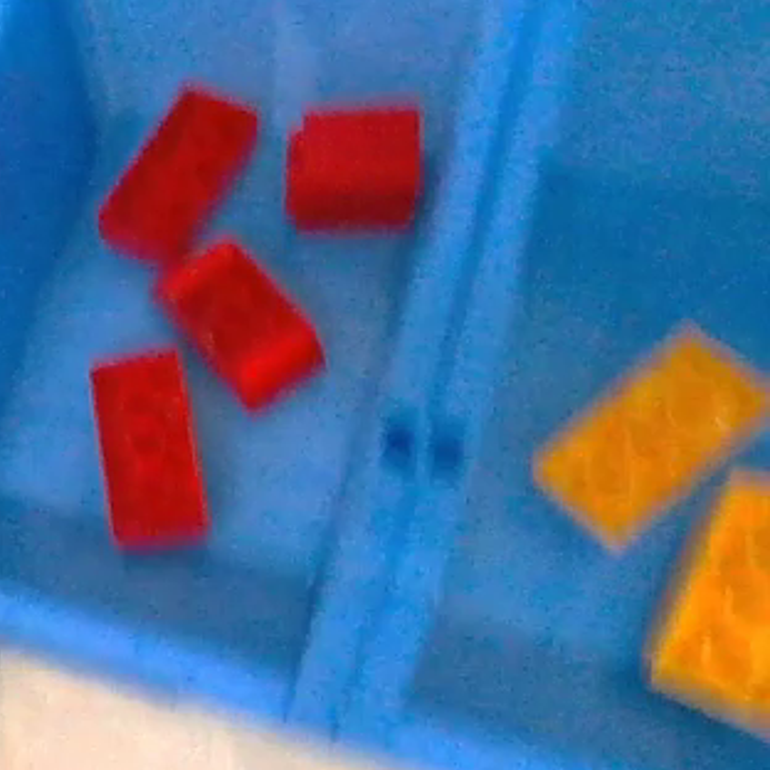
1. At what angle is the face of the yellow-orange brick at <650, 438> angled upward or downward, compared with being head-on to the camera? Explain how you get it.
Normal (right, down, forward): [0.10, -0.41, -0.91]
Result: 22 degrees upward
